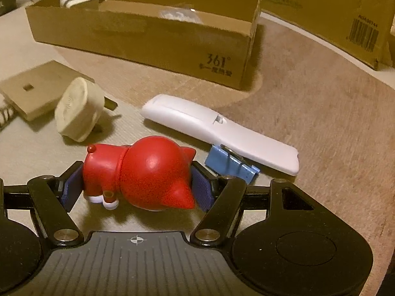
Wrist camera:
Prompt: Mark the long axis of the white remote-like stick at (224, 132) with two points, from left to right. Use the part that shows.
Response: (145, 99) and (300, 166)

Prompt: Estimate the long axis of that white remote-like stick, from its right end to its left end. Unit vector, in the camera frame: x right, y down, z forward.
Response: [-0.91, -0.41, 0.08]

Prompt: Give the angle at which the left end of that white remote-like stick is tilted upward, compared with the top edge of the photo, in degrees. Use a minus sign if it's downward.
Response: 23

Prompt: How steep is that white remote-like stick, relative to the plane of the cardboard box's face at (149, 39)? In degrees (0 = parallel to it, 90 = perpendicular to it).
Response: 3°

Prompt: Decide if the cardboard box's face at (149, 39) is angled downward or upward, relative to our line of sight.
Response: downward

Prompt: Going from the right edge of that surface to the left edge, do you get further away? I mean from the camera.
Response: yes

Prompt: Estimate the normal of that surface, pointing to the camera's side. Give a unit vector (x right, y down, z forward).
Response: [-0.33, 0.73, -0.60]

